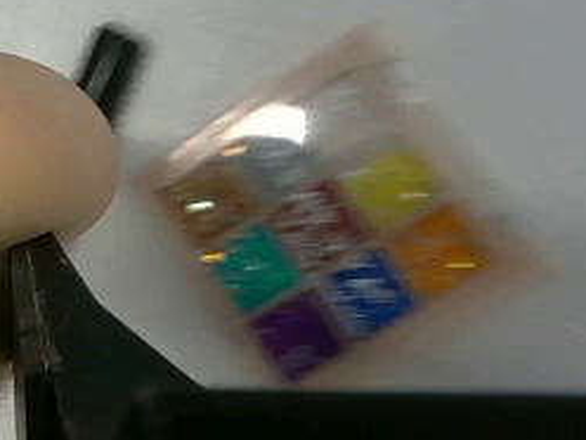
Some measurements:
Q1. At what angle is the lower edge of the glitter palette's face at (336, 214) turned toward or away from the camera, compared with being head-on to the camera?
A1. 0°.

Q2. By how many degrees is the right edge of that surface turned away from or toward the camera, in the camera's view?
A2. Away by 6°.

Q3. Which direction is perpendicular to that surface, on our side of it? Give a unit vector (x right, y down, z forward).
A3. x=0.06, y=0.01, z=-1.00

